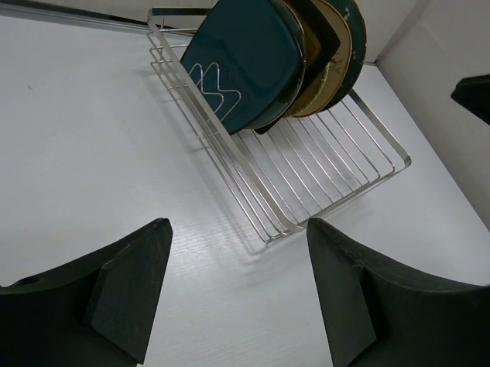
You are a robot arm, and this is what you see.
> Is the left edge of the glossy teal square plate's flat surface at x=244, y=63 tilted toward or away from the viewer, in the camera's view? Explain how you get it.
Normal (right, down, forward): [-0.57, 0.15, -0.81]
Result: Away from the viewer
